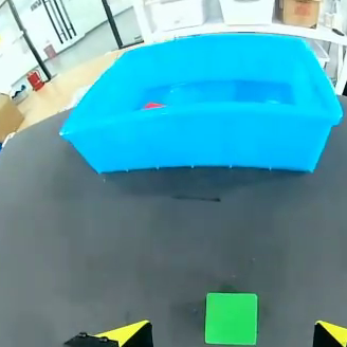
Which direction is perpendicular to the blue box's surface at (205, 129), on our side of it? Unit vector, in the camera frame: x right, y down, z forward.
[-0.17, 0.83, -0.53]
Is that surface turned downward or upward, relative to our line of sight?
downward
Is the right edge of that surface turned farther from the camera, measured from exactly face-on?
no
